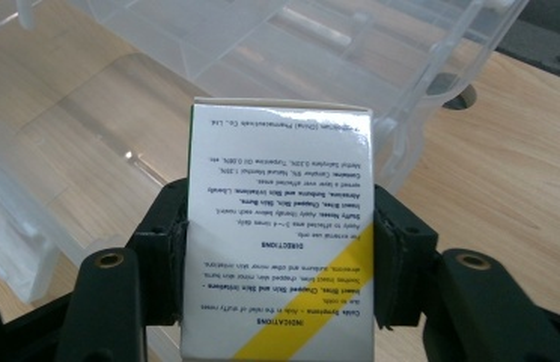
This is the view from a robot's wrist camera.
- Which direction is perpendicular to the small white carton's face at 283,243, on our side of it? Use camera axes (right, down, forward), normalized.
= [0.09, -0.18, -0.98]
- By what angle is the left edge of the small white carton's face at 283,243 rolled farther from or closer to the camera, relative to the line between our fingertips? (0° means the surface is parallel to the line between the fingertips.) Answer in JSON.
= {"direction": "farther", "degrees": 2}
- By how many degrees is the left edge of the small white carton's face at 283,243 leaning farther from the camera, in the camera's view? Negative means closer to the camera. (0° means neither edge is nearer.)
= -6
